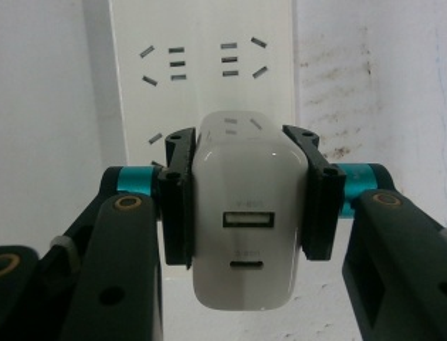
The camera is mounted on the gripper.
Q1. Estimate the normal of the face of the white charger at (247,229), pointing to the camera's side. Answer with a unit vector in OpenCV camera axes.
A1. [0.02, 0.30, -0.95]

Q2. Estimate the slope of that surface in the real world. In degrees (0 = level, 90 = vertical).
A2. 8 degrees

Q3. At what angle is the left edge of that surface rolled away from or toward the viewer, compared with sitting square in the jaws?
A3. 1 degree away

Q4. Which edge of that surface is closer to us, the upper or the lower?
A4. upper

